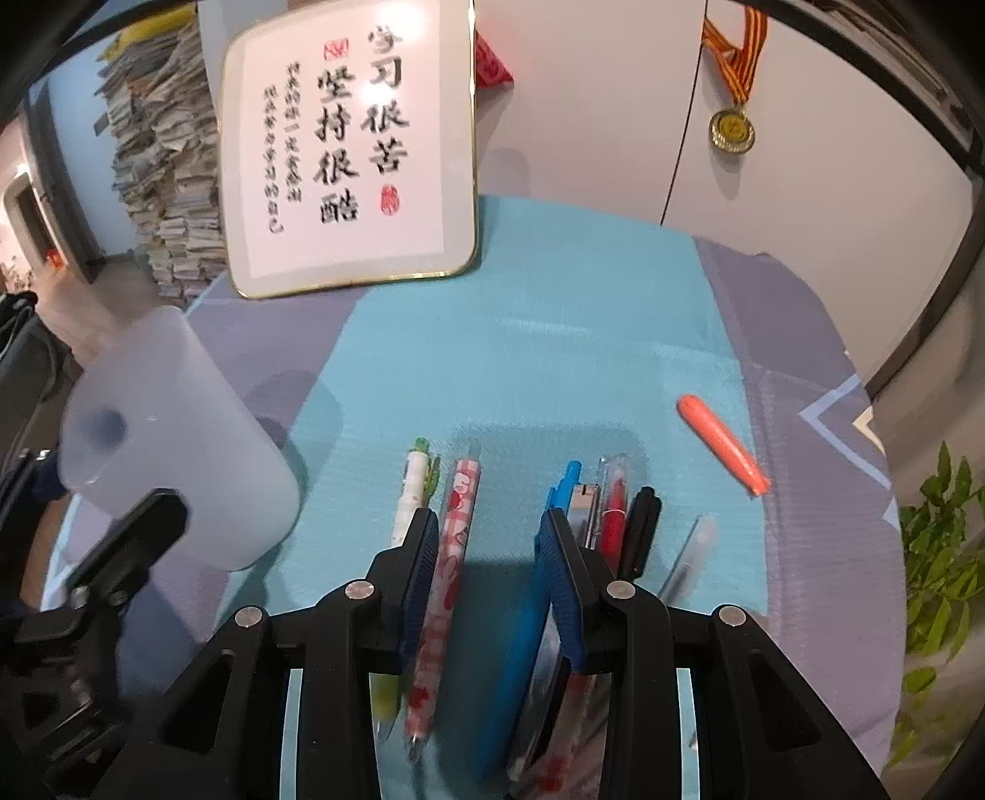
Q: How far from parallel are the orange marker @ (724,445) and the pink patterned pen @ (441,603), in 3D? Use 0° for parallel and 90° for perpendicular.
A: 40 deg.
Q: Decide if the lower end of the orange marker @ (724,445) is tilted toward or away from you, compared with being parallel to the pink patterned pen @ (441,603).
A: Away.
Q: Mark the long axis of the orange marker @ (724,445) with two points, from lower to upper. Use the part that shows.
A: (766,496) and (680,397)
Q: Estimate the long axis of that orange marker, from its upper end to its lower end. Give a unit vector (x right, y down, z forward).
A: [0.52, 0.68, -0.51]
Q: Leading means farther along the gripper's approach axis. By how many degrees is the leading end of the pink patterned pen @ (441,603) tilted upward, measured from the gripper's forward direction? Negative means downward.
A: 40
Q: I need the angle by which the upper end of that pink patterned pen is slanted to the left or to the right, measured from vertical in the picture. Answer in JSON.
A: {"direction": "right", "degrees": 11}
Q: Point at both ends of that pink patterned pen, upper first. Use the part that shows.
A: (472,453) and (412,751)
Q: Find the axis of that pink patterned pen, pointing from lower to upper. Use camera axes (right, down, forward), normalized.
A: [0.15, -0.78, 0.61]
